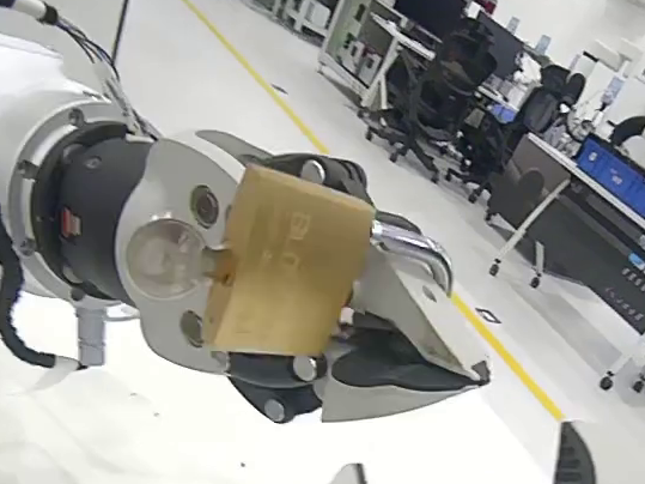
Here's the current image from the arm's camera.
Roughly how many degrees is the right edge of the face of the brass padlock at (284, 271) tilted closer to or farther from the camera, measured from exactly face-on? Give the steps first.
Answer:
Normal (right, down, forward): (0.19, 0.08, -0.98)
Result: farther by 7 degrees
